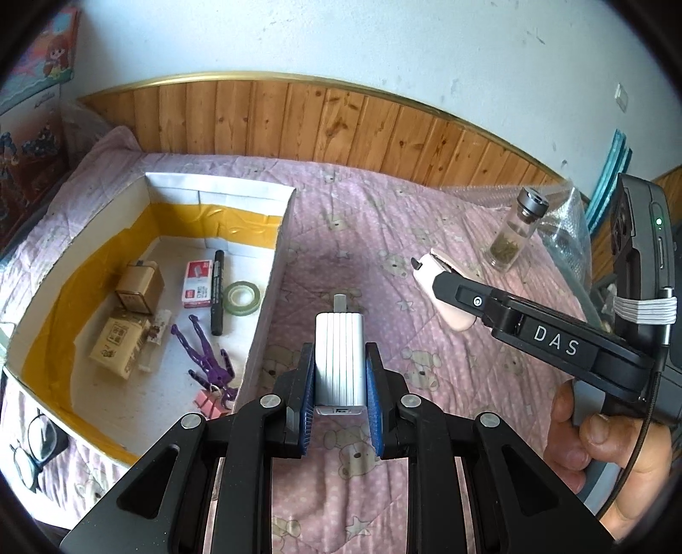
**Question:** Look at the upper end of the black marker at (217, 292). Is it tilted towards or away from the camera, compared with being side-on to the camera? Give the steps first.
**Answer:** Ends: upper (219, 249); lower (216, 336)
Axis, lower to upper (right, down, forward): x=-0.26, y=-0.74, z=0.62
Result: away

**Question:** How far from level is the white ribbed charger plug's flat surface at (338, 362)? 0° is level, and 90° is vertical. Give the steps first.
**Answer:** Normal (right, down, forward): x=0.06, y=-0.57, z=-0.82
Up: x=0.21, y=-0.68, z=-0.70
Result: 13°

